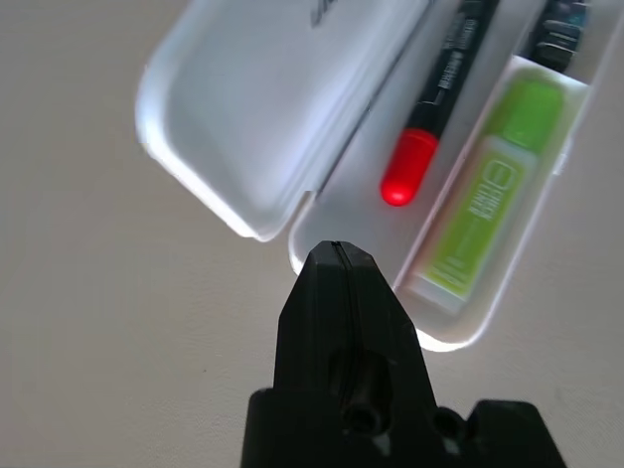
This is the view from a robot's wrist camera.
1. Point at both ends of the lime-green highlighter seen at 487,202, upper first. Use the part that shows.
544,80 and 438,307
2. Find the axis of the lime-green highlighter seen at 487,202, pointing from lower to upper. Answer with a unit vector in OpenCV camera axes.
x=0.48, y=-0.86, z=0.20
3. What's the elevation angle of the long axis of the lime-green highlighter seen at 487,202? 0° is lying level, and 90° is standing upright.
2°
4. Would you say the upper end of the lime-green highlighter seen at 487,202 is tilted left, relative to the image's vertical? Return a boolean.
False
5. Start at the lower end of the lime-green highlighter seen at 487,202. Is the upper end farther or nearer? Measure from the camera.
Farther
